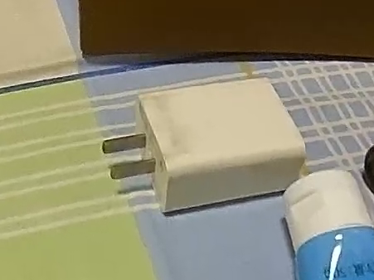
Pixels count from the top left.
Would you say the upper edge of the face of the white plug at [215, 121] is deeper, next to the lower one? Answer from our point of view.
Yes
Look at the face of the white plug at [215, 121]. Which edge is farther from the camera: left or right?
Right
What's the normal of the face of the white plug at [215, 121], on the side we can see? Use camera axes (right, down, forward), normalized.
x=0.10, y=-0.65, z=-0.75
